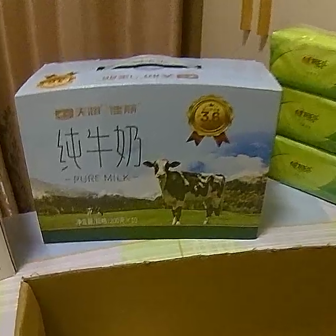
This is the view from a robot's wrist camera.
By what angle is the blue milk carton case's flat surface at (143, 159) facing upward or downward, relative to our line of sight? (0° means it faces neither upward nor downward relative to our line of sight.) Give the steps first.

Normal (right, down, forward): [0.01, 0.45, -0.89]
Result: 26 deg downward

